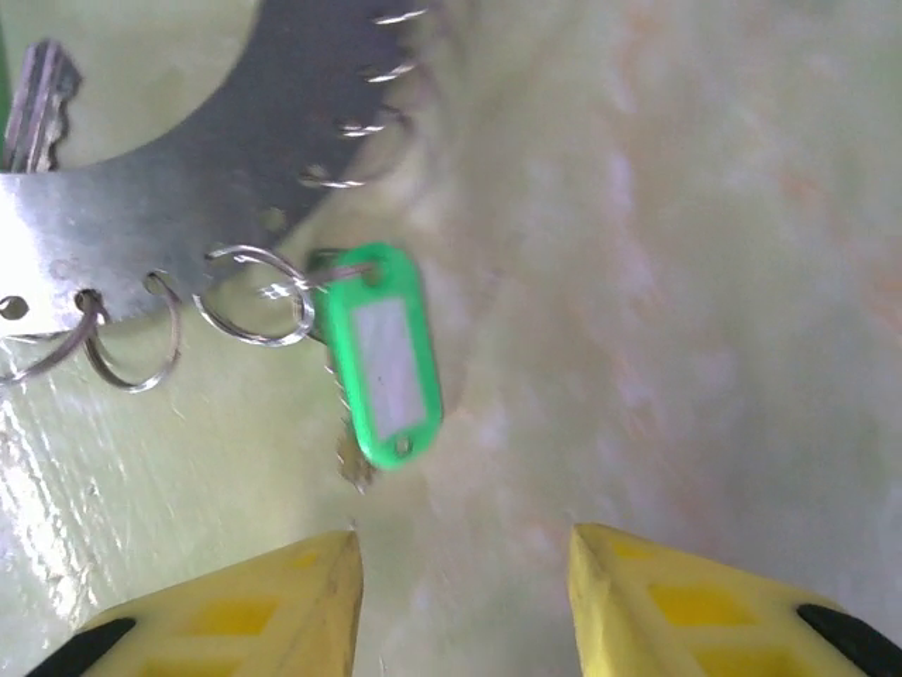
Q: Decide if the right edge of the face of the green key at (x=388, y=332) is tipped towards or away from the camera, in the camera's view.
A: away from the camera
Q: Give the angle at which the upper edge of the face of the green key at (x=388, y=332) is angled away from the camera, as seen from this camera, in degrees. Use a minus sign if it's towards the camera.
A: -4
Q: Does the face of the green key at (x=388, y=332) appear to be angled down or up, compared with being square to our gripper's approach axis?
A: up
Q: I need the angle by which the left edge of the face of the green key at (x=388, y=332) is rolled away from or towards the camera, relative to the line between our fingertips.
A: towards the camera by 25 deg
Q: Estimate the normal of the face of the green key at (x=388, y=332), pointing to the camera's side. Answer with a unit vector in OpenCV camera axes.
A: x=0.40, y=0.08, z=-0.91
